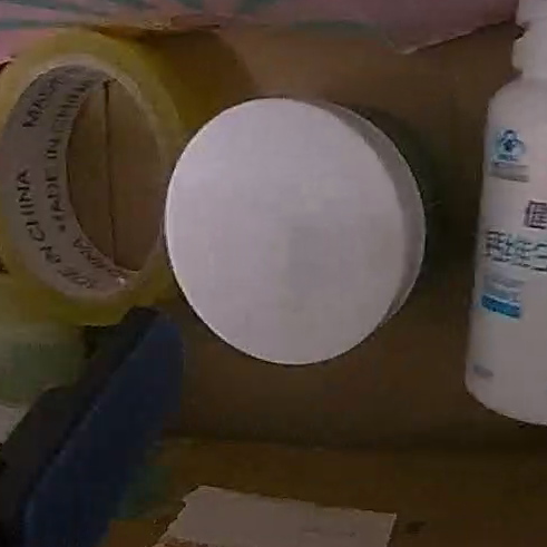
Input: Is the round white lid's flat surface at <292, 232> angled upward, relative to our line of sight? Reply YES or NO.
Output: NO
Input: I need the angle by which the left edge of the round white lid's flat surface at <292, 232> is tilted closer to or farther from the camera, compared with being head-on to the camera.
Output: 27 degrees farther from the camera
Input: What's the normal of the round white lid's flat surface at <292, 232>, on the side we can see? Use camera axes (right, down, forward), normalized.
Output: x=-0.48, y=0.22, z=-0.85
